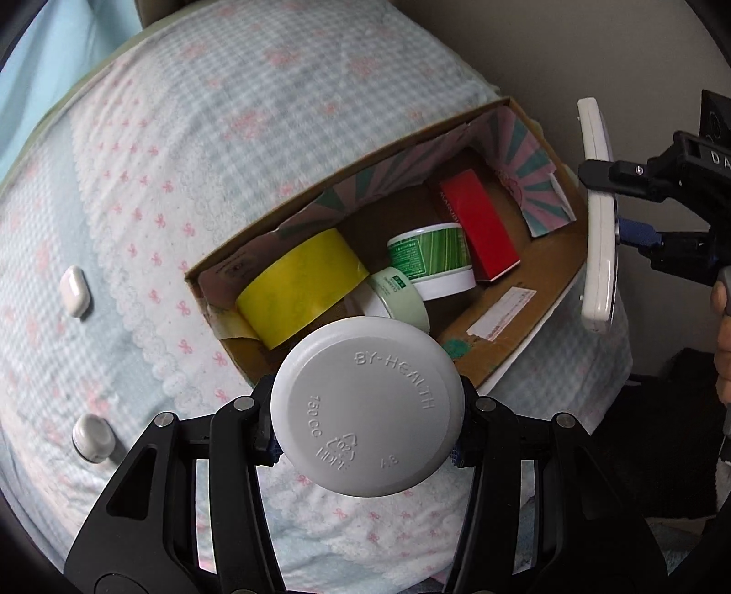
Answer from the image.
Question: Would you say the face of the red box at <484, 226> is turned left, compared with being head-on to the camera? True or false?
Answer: false

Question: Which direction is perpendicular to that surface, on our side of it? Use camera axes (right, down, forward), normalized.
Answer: (0.08, 0.05, -1.00)

